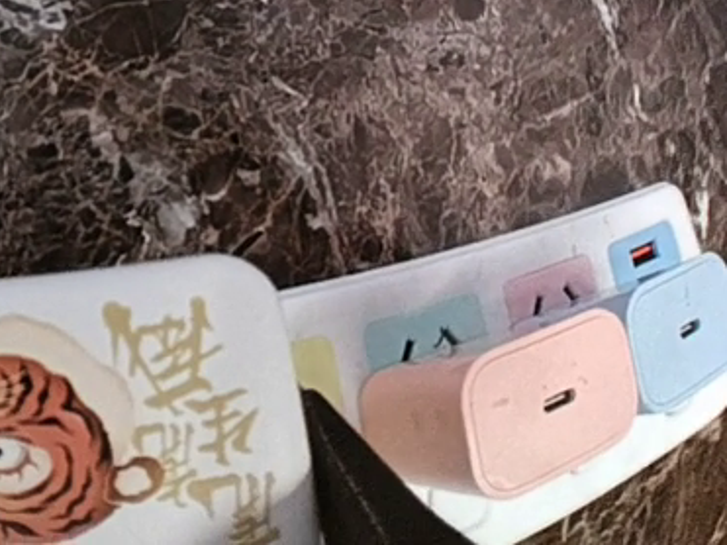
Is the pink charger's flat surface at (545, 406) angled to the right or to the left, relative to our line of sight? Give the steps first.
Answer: Normal (right, down, forward): (0.39, -0.15, -0.91)
Result: right
